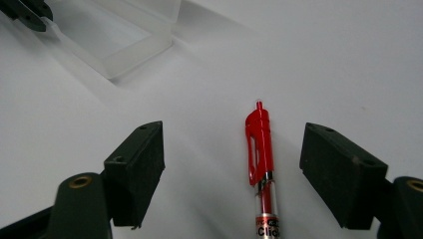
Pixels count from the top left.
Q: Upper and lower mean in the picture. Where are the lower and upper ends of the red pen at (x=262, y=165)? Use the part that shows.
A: (x=269, y=238) and (x=255, y=101)
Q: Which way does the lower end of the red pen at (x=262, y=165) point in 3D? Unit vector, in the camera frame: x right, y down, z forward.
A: [-0.02, 0.84, -0.54]
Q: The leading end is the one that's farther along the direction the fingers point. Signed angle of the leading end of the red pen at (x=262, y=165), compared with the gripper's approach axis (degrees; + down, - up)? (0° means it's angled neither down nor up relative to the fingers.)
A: -40
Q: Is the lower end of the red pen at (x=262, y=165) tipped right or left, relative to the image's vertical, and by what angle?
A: Right by 6 deg.
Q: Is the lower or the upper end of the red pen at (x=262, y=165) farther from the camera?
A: Upper.
